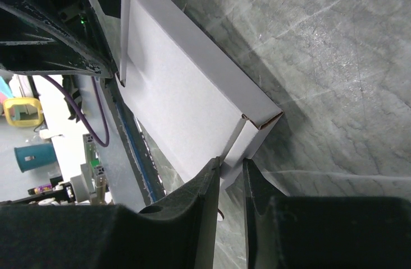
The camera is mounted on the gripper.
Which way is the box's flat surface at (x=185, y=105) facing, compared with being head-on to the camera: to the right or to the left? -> Left.
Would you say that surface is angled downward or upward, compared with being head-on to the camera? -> Down.
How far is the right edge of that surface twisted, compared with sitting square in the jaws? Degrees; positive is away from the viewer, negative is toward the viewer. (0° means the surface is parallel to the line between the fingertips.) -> -42
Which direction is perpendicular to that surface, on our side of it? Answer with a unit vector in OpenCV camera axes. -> [-0.77, 0.32, -0.55]
